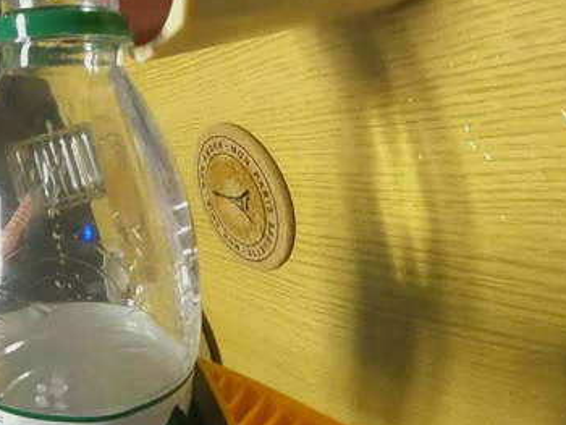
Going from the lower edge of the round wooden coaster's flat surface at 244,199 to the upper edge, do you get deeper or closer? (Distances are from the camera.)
closer
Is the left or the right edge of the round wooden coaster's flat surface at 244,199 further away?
the left edge
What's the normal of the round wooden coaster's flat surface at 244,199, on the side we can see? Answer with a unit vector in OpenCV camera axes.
x=-0.78, y=0.25, z=-0.57
